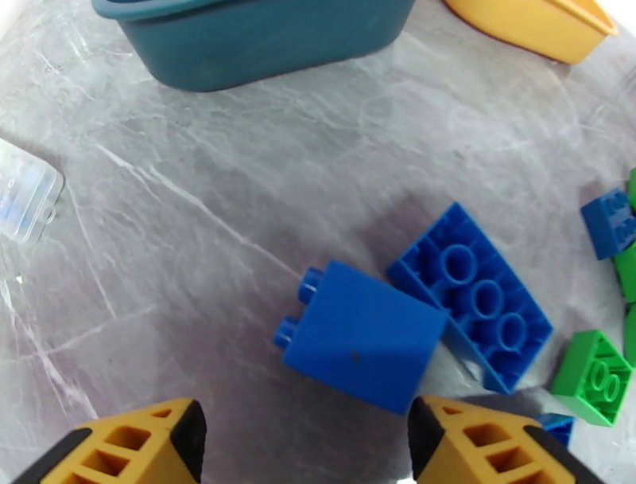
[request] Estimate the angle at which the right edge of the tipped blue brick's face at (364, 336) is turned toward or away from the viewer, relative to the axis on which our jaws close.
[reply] 0 degrees.
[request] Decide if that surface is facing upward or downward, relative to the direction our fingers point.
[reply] Upward.
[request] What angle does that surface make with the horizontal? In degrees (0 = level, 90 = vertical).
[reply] 1 degree.
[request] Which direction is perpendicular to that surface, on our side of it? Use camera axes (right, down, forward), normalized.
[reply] [0.04, -0.26, -0.97]
